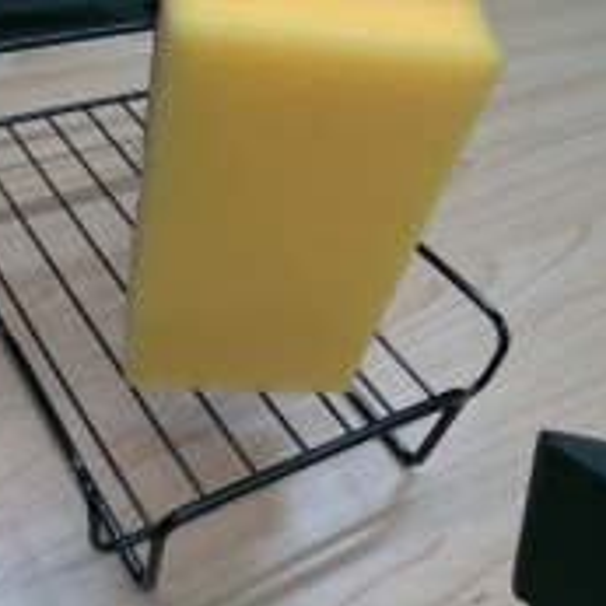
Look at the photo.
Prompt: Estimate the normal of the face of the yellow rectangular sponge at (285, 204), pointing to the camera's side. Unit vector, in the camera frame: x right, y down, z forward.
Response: [0.18, 0.68, -0.71]

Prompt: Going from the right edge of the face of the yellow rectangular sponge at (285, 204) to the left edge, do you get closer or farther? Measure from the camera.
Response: closer

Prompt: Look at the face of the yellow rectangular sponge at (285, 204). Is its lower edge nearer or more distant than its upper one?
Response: more distant

